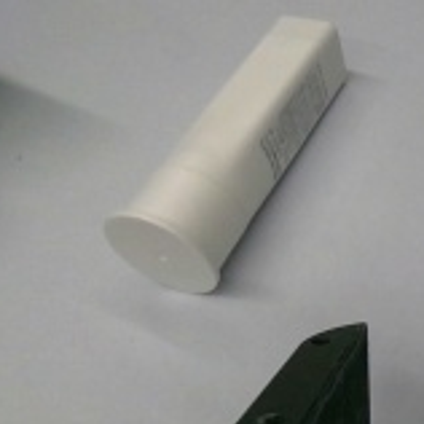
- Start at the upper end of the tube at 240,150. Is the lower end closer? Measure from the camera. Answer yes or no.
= yes
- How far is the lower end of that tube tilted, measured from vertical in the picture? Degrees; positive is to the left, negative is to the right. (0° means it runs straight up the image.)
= 36
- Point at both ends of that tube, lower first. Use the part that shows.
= 149,278 and 331,23
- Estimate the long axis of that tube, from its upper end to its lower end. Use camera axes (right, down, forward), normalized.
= (-0.47, 0.71, -0.52)
